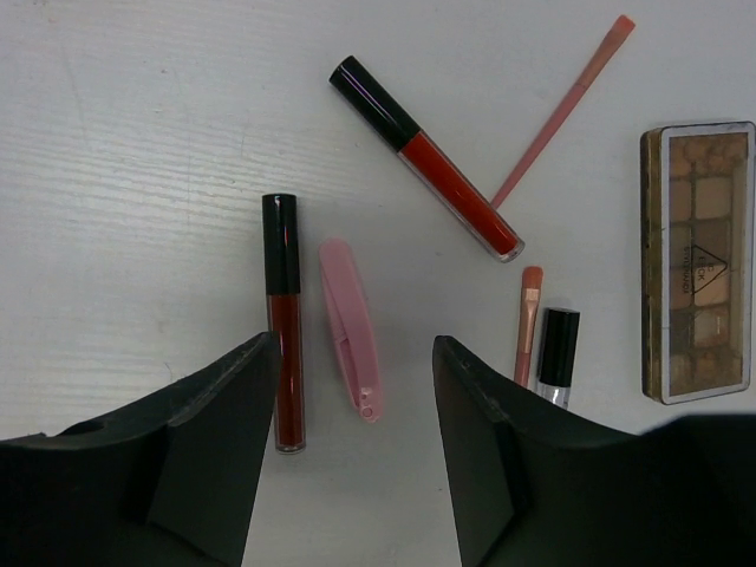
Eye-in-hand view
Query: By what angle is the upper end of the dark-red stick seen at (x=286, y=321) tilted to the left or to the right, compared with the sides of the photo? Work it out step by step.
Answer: Ends: upper (x=277, y=194); lower (x=295, y=452)
Result: to the left by 4 degrees
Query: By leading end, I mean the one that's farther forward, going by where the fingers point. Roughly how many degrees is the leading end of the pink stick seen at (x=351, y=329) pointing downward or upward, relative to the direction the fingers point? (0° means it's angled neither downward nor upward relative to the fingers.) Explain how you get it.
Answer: Ends: upper (x=330, y=239); lower (x=372, y=422)
Axis, lower to upper (right, down, forward): [-0.21, -0.97, -0.13]
Fingers: [0.00, -0.76, 0.65]
Result: upward by 48 degrees
